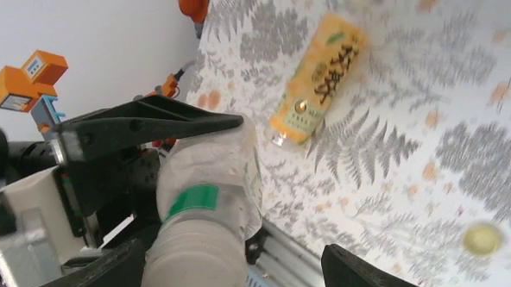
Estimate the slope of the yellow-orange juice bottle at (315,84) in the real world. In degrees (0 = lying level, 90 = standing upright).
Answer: 1 degree
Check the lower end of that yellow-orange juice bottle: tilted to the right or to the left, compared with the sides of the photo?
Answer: left
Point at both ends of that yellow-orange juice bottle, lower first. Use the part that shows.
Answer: (286,139) and (347,20)
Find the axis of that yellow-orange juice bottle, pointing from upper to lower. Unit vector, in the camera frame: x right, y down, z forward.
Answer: [-0.41, 0.86, 0.30]
